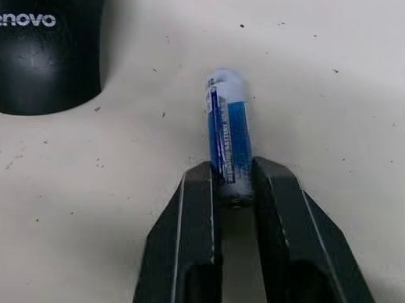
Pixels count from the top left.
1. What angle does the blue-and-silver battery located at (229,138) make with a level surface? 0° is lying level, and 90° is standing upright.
1 degree
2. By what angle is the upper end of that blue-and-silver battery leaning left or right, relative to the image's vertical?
4 degrees left
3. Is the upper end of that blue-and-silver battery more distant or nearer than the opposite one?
More distant
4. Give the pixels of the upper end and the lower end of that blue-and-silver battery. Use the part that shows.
(223,68) and (234,207)
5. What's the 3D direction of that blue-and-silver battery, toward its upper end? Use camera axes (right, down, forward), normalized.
[-0.02, -0.88, 0.48]
